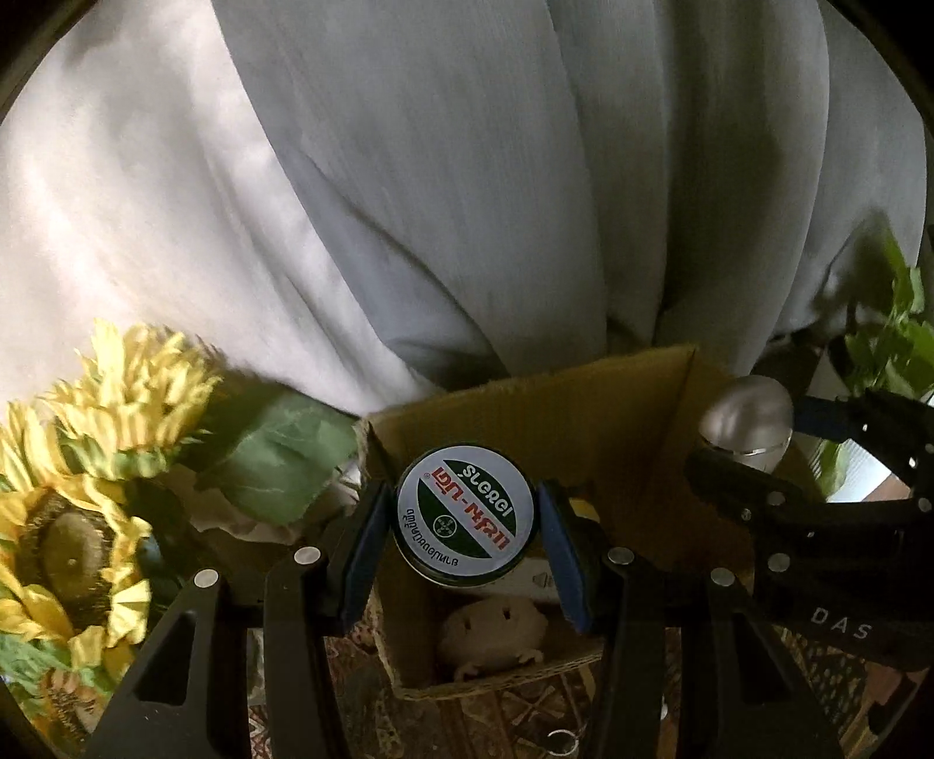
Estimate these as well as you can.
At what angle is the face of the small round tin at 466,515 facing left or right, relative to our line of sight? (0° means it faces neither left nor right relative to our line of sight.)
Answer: Right by 5 deg
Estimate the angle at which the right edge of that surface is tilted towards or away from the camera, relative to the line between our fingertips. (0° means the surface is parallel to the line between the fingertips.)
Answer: Away by 4 deg
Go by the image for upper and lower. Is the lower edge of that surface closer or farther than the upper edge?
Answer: Closer
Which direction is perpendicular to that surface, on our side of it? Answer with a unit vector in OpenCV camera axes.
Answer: (0.09, -0.50, -0.86)
